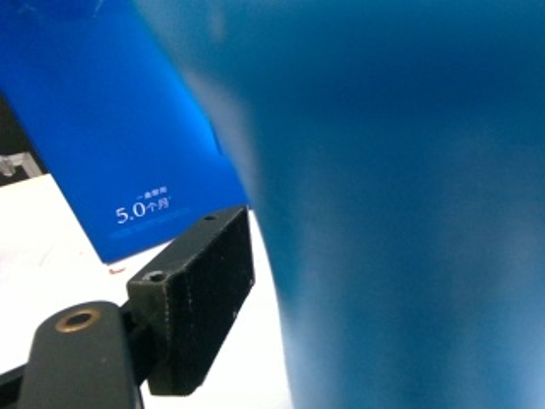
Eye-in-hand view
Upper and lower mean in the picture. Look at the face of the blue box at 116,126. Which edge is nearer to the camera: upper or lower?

Upper.

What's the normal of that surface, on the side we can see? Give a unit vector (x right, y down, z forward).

[0.38, 0.39, -0.84]

